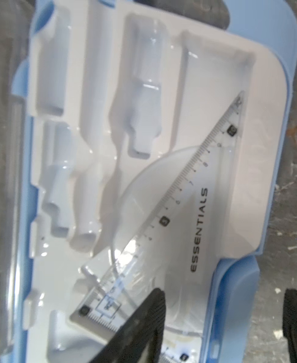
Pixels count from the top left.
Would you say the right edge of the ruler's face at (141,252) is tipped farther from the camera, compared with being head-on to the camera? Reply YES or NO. NO
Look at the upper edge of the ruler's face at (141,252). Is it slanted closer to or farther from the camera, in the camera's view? closer
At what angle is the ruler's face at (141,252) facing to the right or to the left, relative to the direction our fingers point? right by 4 degrees
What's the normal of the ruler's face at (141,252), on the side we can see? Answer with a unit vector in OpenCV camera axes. x=-0.30, y=0.17, z=-0.94
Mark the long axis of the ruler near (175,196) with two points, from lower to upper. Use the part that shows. (82,327) and (246,95)
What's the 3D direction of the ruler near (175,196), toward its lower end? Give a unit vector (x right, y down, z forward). x=-0.54, y=0.78, z=0.31
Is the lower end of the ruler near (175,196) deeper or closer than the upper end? deeper
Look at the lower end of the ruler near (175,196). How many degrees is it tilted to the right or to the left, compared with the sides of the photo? left by 35 degrees
